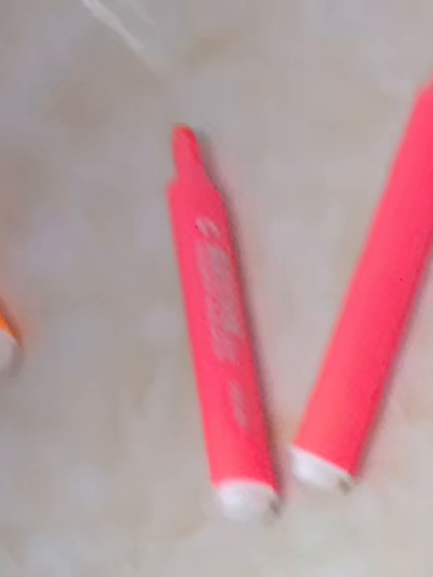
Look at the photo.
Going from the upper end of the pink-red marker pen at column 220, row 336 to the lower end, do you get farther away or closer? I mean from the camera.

closer

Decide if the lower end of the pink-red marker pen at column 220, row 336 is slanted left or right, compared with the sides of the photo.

right

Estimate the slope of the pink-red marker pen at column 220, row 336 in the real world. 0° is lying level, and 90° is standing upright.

1 deg

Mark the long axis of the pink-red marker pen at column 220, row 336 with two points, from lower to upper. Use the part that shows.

column 251, row 518 and column 184, row 126

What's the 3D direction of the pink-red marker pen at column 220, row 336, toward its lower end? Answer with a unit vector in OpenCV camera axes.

[0.07, 0.74, -0.67]

